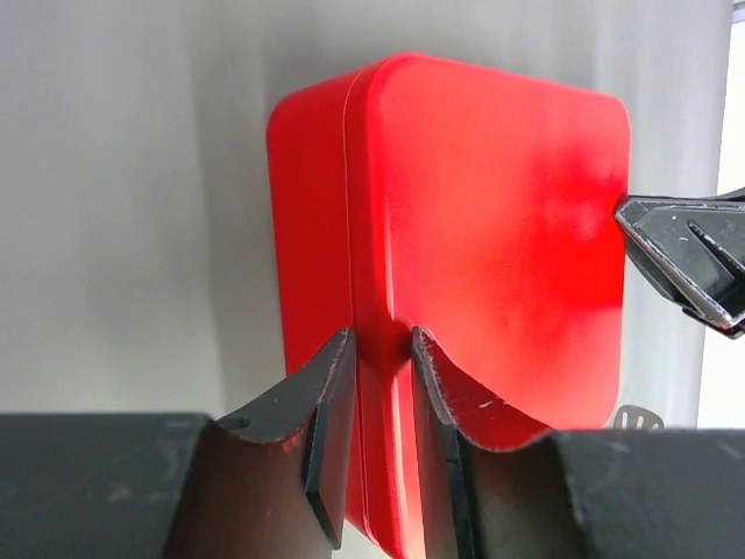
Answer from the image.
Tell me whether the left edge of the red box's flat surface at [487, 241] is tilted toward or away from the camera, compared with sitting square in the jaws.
toward the camera
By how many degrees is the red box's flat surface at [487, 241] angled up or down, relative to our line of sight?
down by 2 deg
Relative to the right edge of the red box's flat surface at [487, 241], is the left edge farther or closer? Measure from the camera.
closer
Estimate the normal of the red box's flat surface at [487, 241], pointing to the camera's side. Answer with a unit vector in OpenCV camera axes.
x=0.63, y=0.08, z=-0.77
